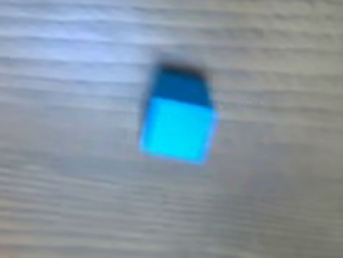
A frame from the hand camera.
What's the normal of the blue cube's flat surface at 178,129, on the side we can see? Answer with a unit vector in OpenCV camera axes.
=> [0.02, 0.48, -0.88]
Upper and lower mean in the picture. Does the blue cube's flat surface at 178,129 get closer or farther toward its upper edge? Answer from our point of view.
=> closer
